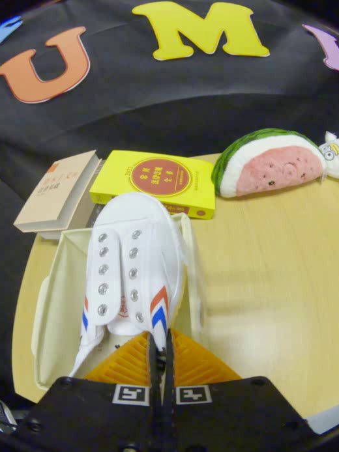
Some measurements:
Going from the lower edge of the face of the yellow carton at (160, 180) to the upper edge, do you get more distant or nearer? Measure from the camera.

More distant

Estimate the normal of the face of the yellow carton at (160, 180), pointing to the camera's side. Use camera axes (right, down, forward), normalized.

[0.08, -0.52, -0.85]

